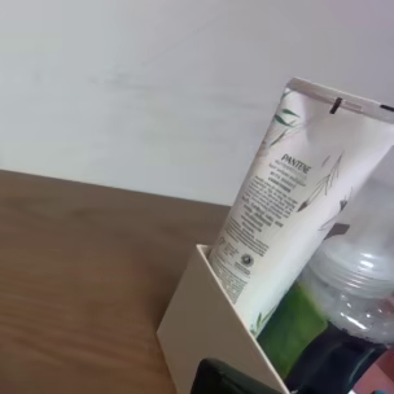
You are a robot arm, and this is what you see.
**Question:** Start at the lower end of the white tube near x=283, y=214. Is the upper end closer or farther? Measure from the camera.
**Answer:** Closer.

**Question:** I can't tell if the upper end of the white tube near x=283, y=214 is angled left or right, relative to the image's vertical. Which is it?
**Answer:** Right.

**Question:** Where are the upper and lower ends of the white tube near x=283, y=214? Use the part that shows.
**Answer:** x=354, y=88 and x=223, y=320

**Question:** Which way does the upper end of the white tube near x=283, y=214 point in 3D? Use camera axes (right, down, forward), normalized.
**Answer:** (0.35, -0.91, -0.23)

